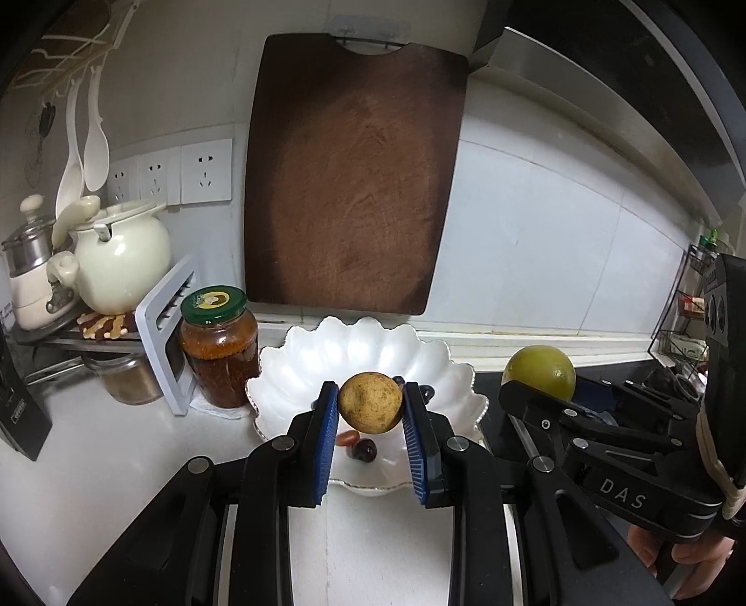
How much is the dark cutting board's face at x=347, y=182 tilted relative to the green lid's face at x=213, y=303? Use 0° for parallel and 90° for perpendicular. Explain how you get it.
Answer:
Normal (right, down, forward): x=0.08, y=0.45, z=-0.89
Other normal: x=0.13, y=-0.87, z=-0.47
Result: 88°
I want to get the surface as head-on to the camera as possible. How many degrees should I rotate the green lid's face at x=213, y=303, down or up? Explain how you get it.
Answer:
Normal (right, down, forward): x=0.13, y=-0.87, z=-0.47
Result: turn it 62° down
